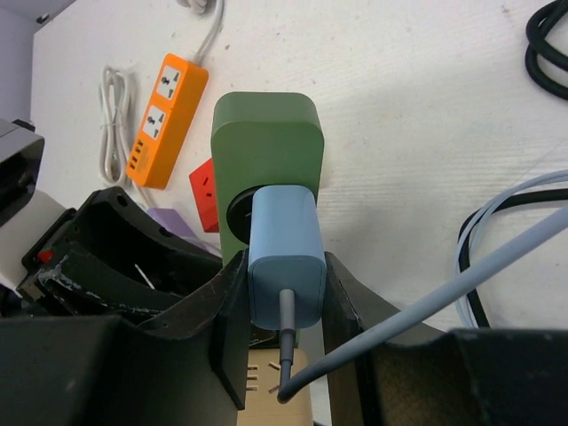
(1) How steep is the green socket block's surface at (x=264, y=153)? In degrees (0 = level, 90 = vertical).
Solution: 55°
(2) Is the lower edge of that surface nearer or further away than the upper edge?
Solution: further away
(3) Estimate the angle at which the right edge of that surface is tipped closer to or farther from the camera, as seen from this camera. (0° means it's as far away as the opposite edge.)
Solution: 1° farther
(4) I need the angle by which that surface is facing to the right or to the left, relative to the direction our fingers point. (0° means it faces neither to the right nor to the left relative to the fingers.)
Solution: 5° right
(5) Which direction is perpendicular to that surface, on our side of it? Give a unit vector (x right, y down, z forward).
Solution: (0.07, 0.59, -0.81)
